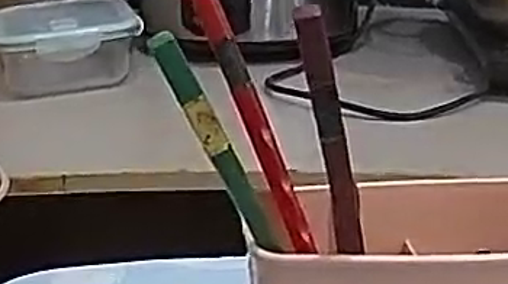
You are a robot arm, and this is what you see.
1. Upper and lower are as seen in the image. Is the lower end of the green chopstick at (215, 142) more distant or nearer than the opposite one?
more distant
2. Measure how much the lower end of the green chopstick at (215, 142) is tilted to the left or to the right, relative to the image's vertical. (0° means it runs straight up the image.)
28 degrees right
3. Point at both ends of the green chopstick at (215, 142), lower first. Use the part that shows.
(273, 253) and (155, 33)
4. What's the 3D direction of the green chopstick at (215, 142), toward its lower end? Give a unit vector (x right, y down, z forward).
(0.37, 0.76, 0.54)
